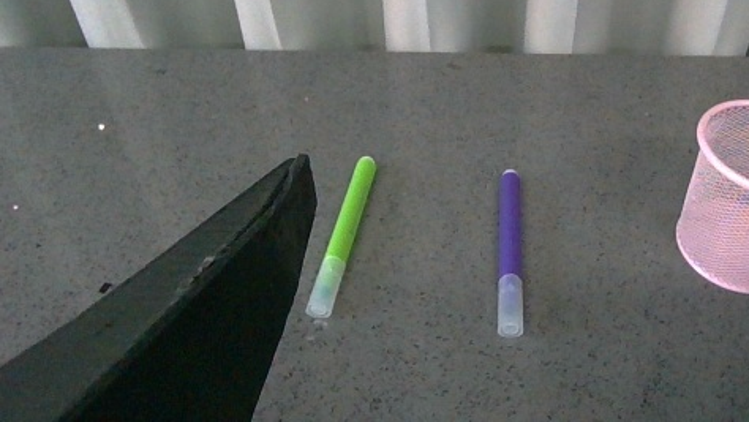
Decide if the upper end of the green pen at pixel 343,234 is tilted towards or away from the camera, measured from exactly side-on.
away
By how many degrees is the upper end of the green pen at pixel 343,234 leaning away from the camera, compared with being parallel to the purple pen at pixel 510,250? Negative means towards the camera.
-4
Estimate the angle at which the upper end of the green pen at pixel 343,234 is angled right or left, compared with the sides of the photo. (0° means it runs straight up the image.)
18 degrees right
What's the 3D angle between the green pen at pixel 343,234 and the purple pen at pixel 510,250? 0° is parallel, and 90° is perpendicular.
4 degrees
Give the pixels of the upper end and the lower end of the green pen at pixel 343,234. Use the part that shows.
369,157 and 316,317
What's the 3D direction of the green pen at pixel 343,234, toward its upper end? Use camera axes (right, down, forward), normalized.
(0.20, -0.73, 0.66)
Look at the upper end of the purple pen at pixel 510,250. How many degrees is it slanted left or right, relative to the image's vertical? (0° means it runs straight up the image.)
0 degrees
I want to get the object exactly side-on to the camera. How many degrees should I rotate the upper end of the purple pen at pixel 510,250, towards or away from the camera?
turn it 43 degrees towards the camera
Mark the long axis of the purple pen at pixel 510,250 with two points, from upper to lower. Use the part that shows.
510,169 and 510,335
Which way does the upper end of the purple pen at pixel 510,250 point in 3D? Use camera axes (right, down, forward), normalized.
(0.17, -0.69, 0.70)
